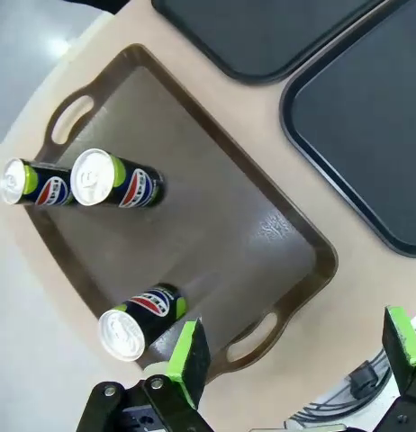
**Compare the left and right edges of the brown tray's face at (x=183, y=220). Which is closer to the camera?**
the right edge

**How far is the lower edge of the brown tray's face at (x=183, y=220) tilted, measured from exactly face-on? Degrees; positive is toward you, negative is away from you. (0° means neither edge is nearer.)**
-2

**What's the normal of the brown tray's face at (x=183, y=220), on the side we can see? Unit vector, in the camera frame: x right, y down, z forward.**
x=-0.30, y=0.02, z=-0.96

